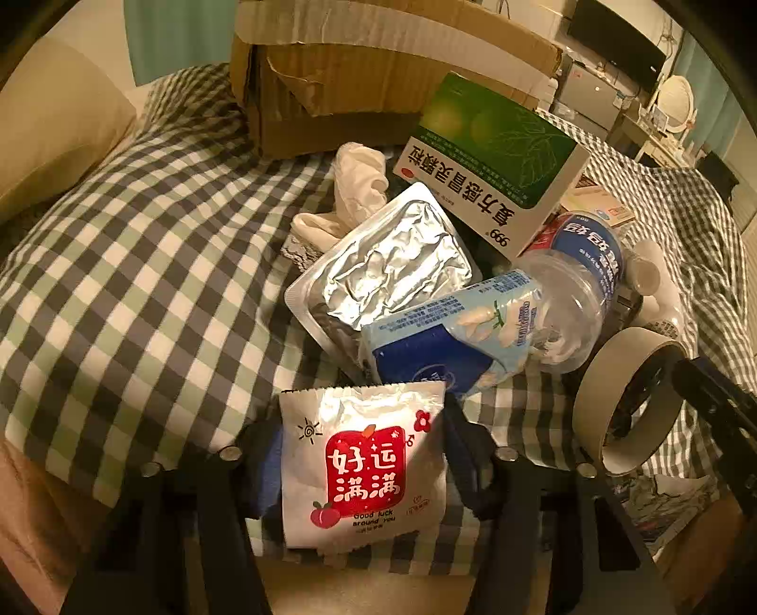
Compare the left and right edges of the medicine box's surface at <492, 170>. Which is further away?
left
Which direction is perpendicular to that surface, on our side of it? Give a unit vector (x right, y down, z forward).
x=-0.58, y=0.36, z=-0.73
